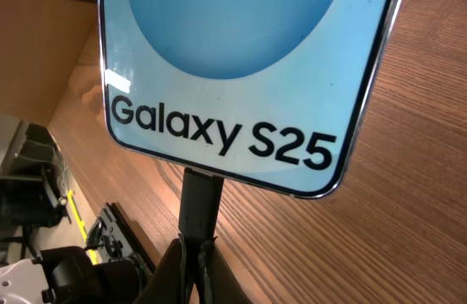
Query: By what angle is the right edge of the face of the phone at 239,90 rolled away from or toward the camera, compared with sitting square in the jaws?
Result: Toward by 26 degrees
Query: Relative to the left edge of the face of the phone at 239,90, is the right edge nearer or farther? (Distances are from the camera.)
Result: Nearer
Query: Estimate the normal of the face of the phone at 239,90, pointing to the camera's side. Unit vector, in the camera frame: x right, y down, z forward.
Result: [-0.32, 0.29, -0.90]
